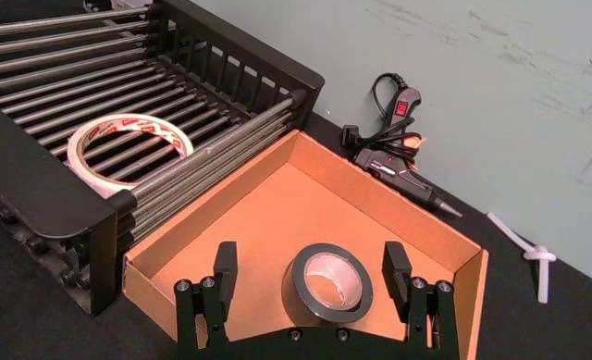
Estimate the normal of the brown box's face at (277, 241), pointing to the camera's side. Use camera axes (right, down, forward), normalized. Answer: x=0.30, y=-0.70, z=-0.65
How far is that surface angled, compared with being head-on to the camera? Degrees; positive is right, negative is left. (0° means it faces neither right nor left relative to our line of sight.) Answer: 19
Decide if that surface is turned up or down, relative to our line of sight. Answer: Up.
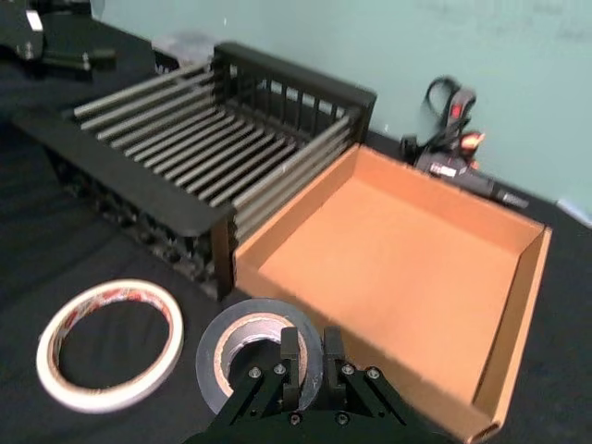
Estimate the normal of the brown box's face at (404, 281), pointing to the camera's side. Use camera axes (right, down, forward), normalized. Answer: x=0.08, y=-0.71, z=-0.70
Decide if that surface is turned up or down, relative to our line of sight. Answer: Up.
